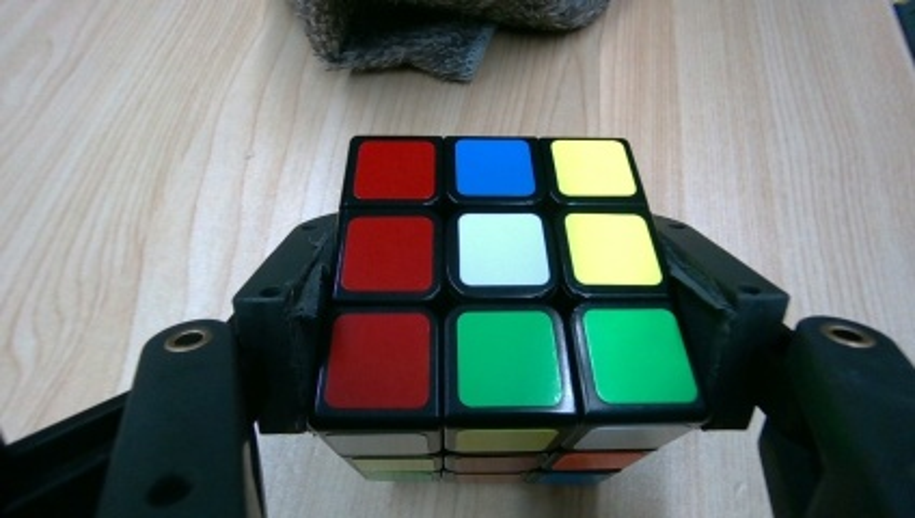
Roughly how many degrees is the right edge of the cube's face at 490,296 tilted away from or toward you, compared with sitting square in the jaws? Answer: 0°.
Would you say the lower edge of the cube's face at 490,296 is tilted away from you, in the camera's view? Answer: No.
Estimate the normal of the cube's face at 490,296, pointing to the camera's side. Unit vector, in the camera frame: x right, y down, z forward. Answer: x=-0.01, y=-0.53, z=-0.85
